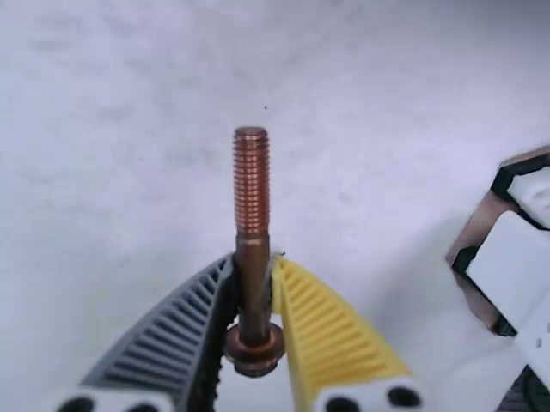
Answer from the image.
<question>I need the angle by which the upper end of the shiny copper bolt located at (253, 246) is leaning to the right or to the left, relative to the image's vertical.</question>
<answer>1 degree to the left</answer>
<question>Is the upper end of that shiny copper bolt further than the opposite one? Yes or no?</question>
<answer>No</answer>
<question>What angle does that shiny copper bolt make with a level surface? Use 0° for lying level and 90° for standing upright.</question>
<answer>12 degrees</answer>
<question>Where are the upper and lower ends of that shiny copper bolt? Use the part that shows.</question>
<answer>(251, 127) and (255, 376)</answer>
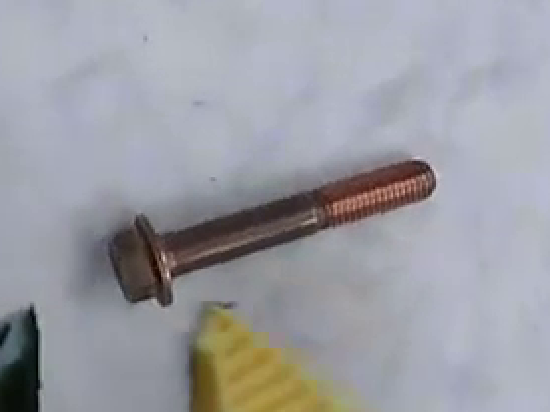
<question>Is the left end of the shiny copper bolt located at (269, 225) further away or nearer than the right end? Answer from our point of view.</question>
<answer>Nearer</answer>
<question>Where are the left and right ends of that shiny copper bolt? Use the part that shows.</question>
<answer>(115, 275) and (434, 173)</answer>
